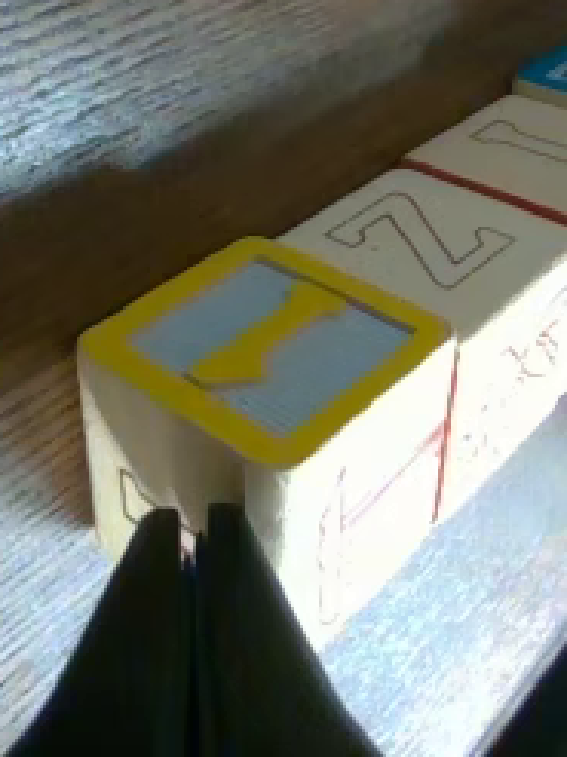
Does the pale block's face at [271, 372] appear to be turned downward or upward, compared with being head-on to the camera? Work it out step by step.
Normal (right, down, forward): (0.02, -0.73, -0.68)
Result: Up
